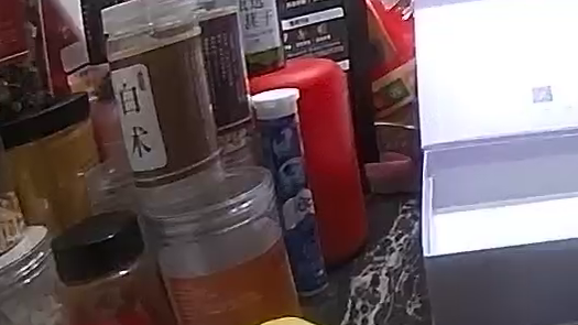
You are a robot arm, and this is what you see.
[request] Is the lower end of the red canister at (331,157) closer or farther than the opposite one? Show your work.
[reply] Ends: lower (348,260); upper (319,54)
Axis, upper to lower (right, down, forward): [0.18, 0.97, 0.18]
Result: Farther
